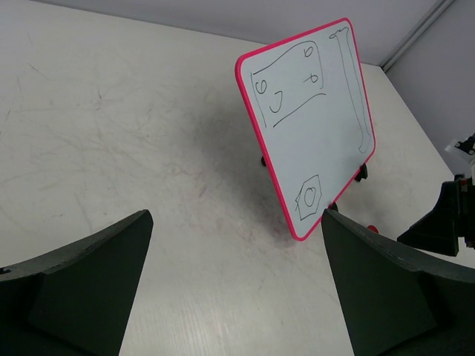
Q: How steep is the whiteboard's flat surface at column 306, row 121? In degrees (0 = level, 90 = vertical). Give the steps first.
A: Normal (right, down, forward): (0.70, 0.01, -0.72)
Up: (0.36, -0.51, -0.78)
Result: 36°
